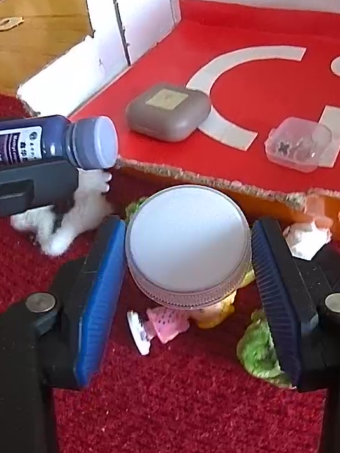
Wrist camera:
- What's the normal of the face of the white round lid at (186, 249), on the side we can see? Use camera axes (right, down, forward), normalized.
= x=-0.16, y=-0.46, z=-0.87
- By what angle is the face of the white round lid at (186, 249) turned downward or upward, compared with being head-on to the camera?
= 25° upward.
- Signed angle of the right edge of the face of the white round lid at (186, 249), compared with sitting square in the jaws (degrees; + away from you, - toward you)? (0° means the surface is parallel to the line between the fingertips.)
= -8
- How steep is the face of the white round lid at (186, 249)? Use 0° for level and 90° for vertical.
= 7°.
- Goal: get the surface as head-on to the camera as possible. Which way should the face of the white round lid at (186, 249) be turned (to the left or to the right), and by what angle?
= Turn it 8° to the right.
